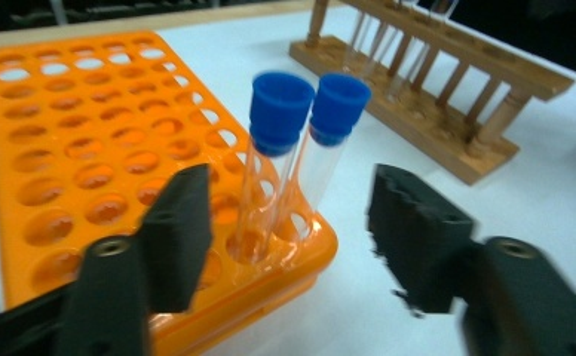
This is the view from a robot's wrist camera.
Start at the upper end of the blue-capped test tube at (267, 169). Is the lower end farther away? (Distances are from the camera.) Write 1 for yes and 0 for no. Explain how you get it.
Ends: lower (248, 263); upper (286, 73)
Axis, upper to lower (right, down, forward): (-0.19, 0.67, 0.72)
Result: 1

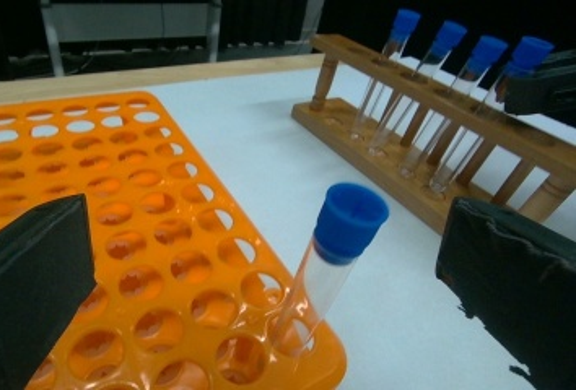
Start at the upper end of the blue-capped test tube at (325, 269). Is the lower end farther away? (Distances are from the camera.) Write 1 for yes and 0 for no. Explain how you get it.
Ends: lower (282, 353); upper (366, 188)
Axis, upper to lower (right, down, forward): (-0.25, 0.76, 0.60)
Result: 1

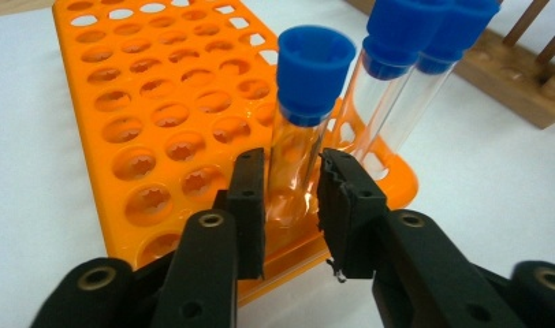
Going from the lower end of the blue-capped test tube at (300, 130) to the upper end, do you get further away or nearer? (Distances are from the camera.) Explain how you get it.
Ends: upper (322, 27); lower (279, 226)
Axis, lower to upper (right, down, forward): (0.08, -0.57, -0.82)
Result: nearer

